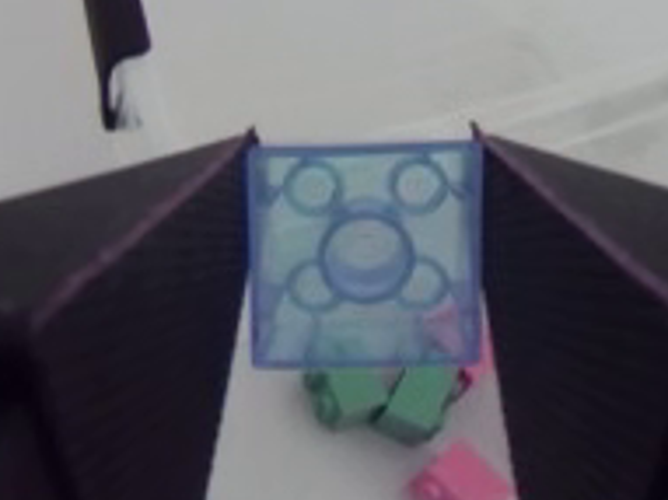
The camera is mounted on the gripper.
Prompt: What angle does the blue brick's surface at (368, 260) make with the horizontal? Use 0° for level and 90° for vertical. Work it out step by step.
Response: Normal (right, down, forward): x=-0.03, y=0.12, z=-0.99
Up: x=0.13, y=-0.44, z=-0.89
Result: 35°

